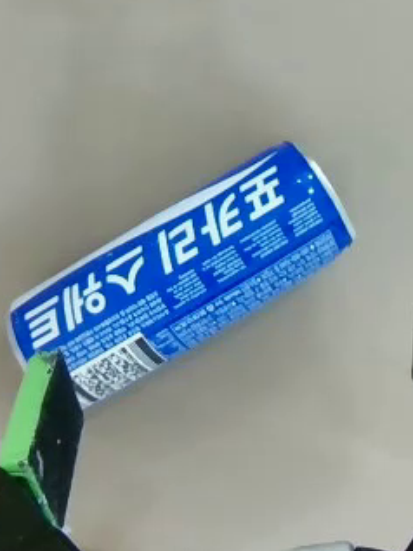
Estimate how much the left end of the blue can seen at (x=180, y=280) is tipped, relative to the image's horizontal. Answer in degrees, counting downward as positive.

32

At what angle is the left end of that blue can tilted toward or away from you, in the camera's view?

Away from me by 5°

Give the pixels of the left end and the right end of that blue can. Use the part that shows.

(x=28, y=374) and (x=329, y=183)

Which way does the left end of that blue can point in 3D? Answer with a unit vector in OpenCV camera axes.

(-0.84, 0.54, 0.04)

